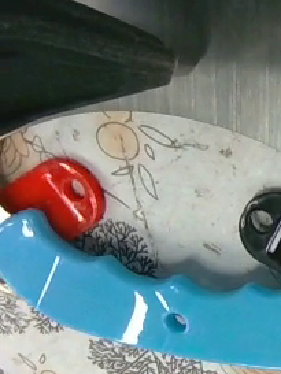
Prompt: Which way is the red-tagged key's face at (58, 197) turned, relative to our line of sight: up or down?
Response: Down.

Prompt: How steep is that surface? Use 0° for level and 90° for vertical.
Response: 4°.

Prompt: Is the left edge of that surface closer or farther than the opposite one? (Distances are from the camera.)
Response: Farther.

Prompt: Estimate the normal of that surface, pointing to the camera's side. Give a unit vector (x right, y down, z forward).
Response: [-0.54, 0.28, -0.80]

